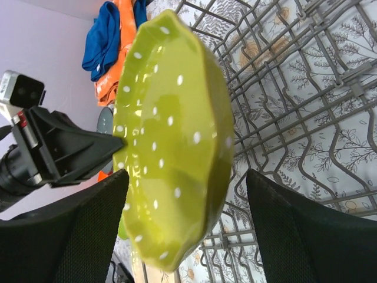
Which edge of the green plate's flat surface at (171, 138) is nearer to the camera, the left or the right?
right
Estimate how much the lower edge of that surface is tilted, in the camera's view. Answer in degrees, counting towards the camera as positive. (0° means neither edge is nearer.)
2
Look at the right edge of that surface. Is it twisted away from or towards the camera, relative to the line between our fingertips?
towards
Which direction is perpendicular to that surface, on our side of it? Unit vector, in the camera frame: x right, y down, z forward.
(-0.88, -0.01, -0.48)
